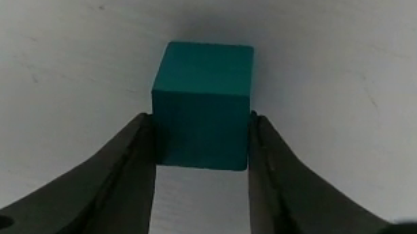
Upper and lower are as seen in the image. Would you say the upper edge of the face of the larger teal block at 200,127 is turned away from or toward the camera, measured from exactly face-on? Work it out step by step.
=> Normal (right, down, forward): [-0.09, 0.56, -0.83]
Result: toward
